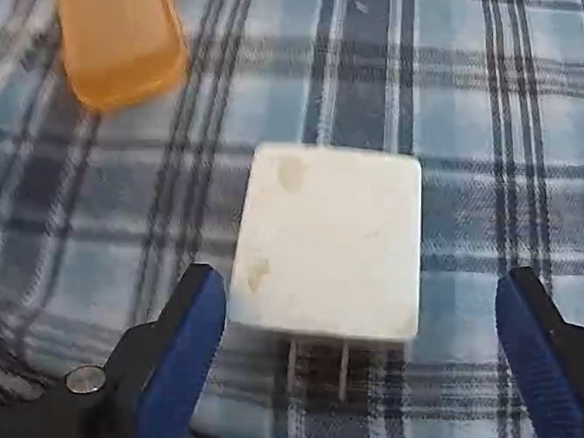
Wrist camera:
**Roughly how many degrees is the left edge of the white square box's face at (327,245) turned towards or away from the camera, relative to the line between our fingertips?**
2° towards the camera

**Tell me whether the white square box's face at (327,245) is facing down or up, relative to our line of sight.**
Up

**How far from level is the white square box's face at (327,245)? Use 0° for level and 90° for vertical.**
1°

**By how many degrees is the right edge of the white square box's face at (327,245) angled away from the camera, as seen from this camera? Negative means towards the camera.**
0

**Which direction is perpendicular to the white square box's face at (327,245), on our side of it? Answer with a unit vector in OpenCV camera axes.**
[-0.06, -0.36, -0.93]

